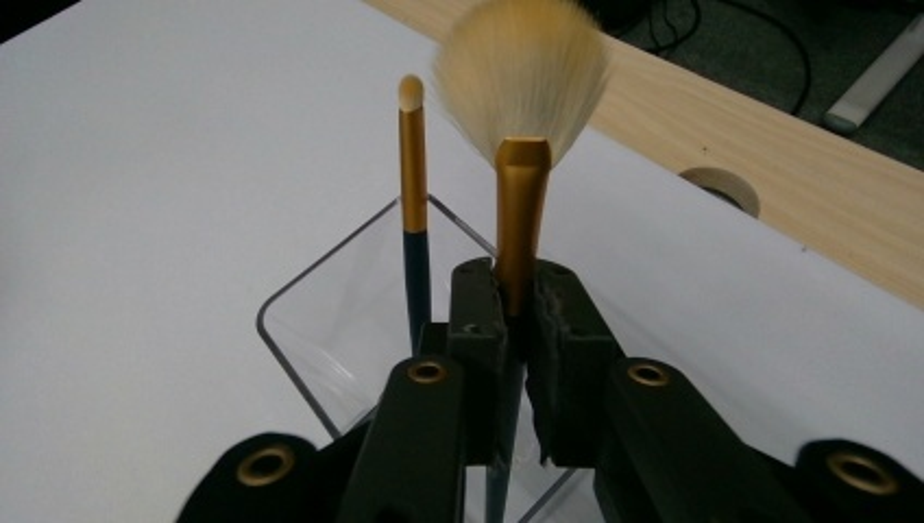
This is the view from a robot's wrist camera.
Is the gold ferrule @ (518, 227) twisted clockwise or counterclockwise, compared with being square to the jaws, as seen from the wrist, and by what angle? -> 3° clockwise.
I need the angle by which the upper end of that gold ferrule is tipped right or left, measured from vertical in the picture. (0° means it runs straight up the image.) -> 6° right.
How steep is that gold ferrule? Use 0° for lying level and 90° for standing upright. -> 52°.
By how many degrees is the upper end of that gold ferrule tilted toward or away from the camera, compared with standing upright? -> 37° away.
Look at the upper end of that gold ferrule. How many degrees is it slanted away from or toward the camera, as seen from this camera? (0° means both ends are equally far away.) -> 19° toward.
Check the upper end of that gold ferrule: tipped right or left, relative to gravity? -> Right.
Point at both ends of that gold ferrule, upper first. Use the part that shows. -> (528, 137) and (509, 314)
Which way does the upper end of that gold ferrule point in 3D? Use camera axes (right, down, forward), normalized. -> (0.05, -0.92, -0.39)
